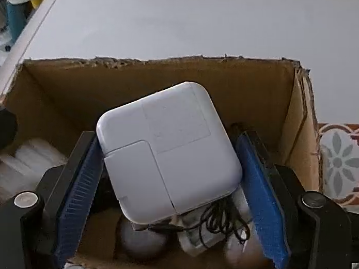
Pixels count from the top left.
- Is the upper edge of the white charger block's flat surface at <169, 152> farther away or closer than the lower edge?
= Farther away.
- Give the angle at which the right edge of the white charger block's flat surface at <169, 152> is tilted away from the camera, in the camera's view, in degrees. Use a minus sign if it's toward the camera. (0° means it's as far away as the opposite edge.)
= -4
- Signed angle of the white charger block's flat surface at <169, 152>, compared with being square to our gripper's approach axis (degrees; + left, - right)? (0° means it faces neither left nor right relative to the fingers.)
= 5
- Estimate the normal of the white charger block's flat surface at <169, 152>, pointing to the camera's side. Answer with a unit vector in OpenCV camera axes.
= (-0.03, -0.24, -0.97)
